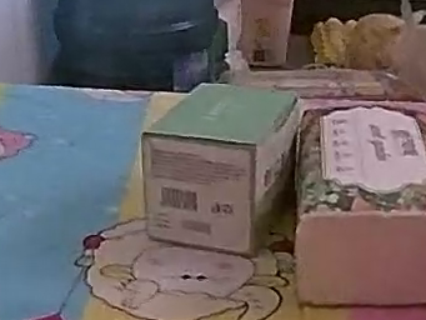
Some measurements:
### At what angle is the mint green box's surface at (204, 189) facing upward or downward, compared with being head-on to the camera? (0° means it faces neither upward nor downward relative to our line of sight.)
27° downward

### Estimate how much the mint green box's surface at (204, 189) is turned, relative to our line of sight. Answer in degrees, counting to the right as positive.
-23

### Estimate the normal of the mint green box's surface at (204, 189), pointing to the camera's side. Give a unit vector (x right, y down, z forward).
x=-0.35, y=0.39, z=-0.85

